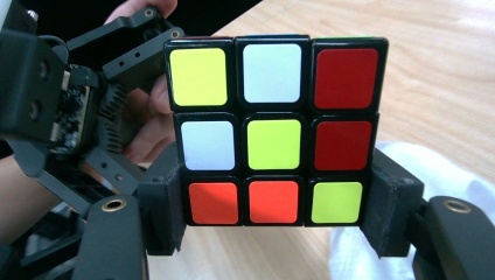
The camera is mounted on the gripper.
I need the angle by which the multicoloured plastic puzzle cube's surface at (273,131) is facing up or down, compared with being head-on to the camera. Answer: 17 degrees down
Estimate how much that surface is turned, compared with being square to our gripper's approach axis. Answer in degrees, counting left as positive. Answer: 3
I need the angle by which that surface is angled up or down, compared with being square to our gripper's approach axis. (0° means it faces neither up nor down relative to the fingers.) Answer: 2 degrees down
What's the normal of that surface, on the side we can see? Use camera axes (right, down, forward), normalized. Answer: (-0.04, 0.33, -0.94)
